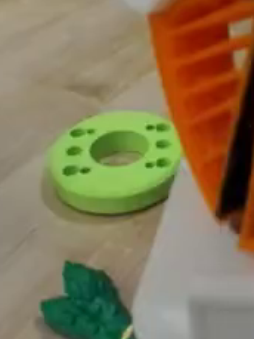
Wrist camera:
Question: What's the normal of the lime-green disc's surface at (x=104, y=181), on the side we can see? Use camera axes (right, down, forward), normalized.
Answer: x=-0.10, y=-0.72, z=-0.69

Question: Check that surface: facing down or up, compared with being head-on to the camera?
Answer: Up.

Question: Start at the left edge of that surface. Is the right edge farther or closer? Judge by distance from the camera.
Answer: Closer.

